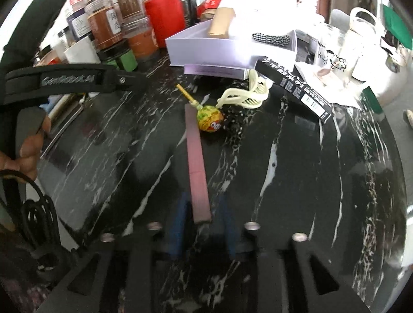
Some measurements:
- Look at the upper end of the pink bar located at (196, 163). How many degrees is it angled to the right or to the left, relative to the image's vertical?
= 6 degrees left
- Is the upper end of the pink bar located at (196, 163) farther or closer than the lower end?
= farther
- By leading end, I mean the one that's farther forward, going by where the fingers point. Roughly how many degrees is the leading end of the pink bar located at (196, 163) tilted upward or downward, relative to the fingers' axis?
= 43 degrees up
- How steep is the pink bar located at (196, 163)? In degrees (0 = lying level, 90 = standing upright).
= 1 degree
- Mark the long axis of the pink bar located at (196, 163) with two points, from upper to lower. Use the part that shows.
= (190, 103) and (202, 222)
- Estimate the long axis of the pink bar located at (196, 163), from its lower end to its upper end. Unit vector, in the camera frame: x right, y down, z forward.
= [-0.12, -0.85, 0.51]
